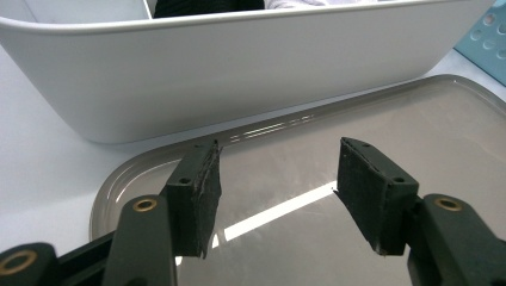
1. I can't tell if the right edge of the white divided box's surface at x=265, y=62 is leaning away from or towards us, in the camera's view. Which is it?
Away.
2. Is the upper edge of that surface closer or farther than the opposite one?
Closer.
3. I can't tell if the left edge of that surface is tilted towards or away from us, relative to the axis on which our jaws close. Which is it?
Towards.
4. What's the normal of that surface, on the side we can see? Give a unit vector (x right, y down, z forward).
[0.37, 0.82, -0.43]
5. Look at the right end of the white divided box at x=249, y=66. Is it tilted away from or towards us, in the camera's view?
Away.
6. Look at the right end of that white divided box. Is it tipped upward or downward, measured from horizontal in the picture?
Up.
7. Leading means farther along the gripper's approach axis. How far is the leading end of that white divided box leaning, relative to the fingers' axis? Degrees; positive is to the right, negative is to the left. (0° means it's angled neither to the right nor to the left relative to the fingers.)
67
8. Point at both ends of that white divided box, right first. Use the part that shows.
x=487, y=28 and x=25, y=102
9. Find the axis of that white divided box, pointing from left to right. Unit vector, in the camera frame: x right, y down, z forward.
[0.91, -0.24, 0.32]
